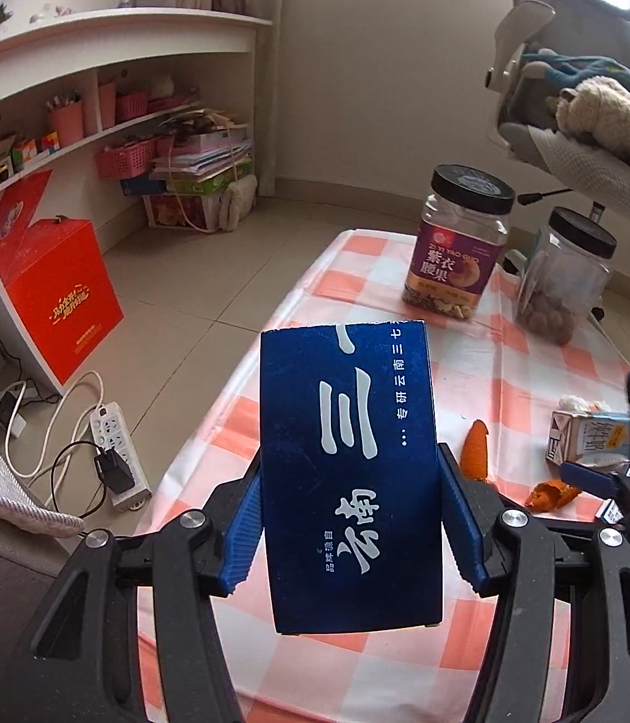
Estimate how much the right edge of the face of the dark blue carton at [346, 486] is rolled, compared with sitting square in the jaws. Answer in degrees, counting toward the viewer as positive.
0
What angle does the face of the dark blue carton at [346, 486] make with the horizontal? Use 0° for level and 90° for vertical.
26°
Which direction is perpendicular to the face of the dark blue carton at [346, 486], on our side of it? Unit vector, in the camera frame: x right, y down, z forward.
[-0.09, -0.27, -0.96]
